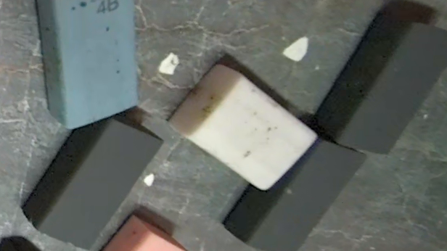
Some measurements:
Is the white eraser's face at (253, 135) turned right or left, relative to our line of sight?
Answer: Right.
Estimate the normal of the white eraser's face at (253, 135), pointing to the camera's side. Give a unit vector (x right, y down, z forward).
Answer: (0.69, 0.47, -0.54)
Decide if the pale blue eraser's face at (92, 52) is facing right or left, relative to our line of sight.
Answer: Right.
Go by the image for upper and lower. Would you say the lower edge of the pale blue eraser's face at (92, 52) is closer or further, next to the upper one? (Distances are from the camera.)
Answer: Further.
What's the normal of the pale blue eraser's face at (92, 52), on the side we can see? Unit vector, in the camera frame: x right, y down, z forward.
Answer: (0.70, 0.47, -0.54)
